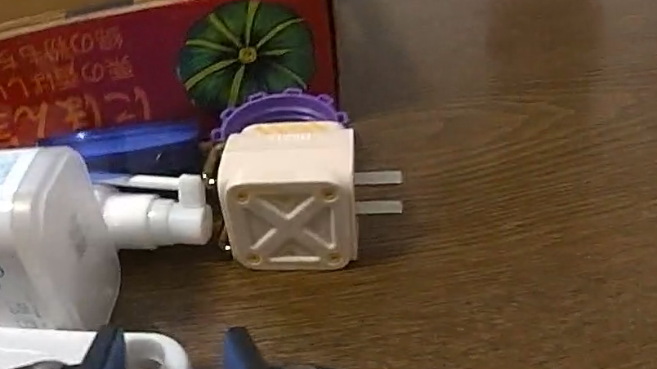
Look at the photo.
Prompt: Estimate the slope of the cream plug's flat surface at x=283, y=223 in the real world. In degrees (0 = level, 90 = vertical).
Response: 88°

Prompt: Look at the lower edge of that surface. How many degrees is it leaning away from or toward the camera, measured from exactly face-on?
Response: 40° away from the camera

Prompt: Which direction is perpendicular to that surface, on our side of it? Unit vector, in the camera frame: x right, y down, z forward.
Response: [-0.02, 0.58, -0.81]

